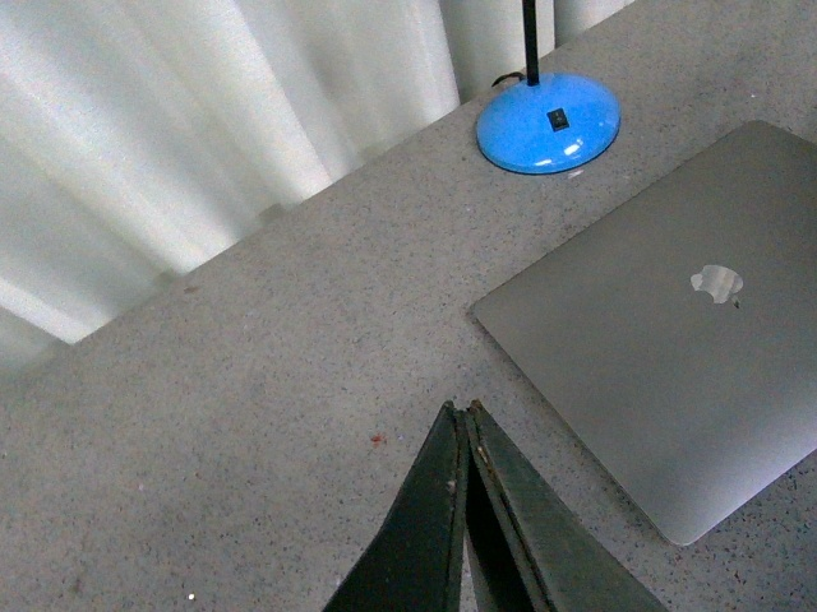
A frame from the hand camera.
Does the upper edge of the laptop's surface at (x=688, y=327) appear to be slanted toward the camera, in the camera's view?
no

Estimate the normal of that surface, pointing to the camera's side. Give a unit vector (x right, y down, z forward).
[-0.26, -0.56, -0.79]

